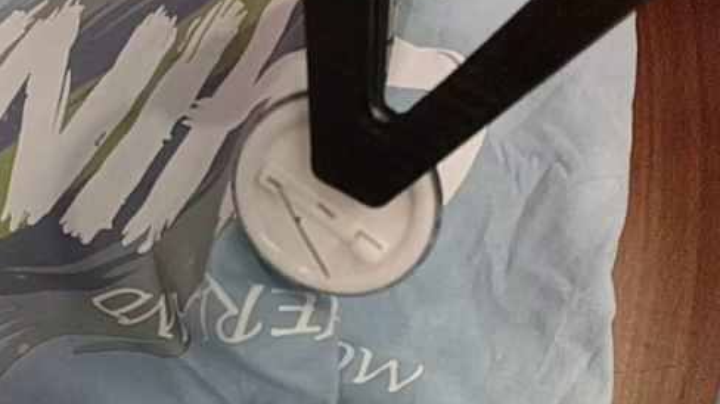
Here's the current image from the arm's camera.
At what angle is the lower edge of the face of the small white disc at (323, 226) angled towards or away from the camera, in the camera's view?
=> Away by 15°
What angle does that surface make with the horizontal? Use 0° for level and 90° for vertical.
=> 33°
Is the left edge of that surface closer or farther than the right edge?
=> Farther
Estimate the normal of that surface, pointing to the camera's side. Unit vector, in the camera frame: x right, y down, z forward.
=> (-0.17, 0.21, -0.96)
